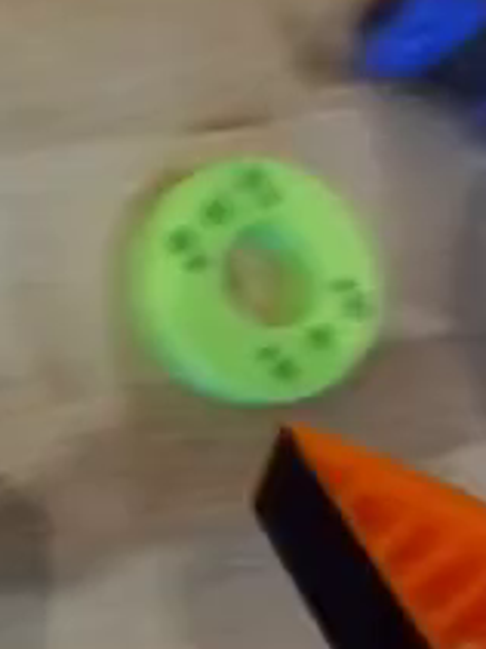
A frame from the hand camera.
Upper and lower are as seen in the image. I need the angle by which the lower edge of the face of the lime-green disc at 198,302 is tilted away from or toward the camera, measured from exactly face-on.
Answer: 15 deg toward
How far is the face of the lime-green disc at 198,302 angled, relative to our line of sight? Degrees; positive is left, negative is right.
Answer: -32
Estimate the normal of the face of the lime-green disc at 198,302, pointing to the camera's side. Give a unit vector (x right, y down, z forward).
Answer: (0.55, -0.20, -0.81)
